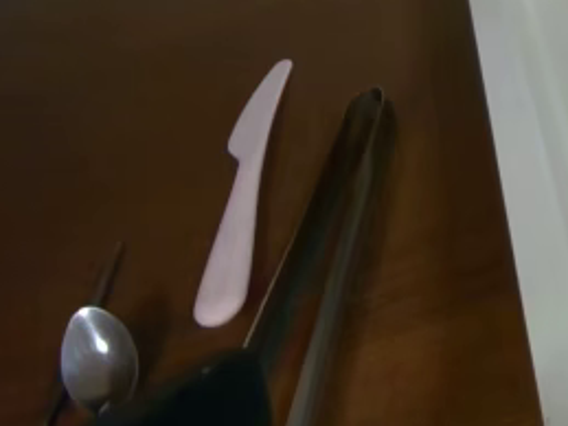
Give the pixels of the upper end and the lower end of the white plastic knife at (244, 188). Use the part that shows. (270, 56) and (216, 326)
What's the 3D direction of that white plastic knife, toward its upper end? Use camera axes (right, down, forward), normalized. (0.08, -0.74, 0.67)
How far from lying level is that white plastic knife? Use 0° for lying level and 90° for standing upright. 0 deg
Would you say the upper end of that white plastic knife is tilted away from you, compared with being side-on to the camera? yes
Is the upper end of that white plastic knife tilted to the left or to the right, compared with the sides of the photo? right
